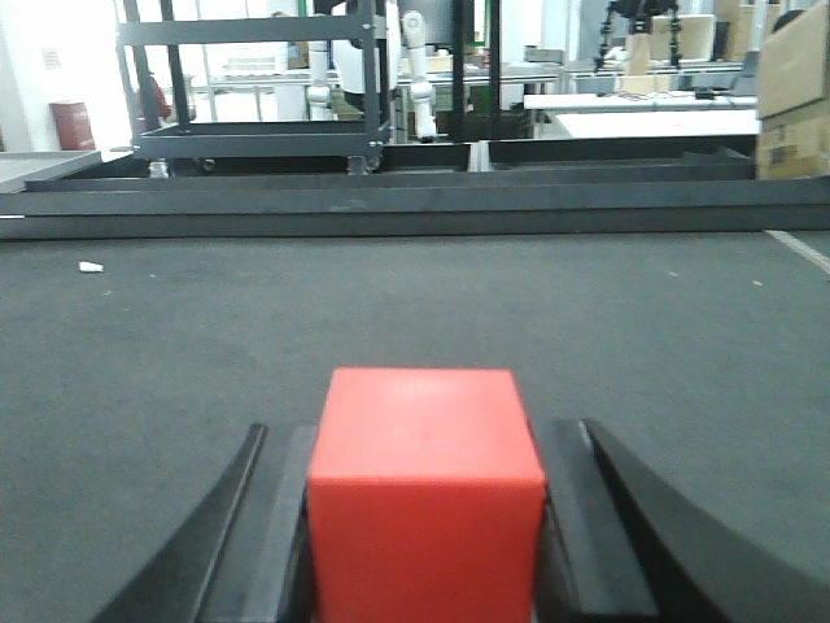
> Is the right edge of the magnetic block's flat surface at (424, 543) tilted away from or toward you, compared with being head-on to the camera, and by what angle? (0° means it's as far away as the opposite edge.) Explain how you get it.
Normal (right, down, forward): [-0.04, 0.34, -0.94]
Result: 2 degrees toward
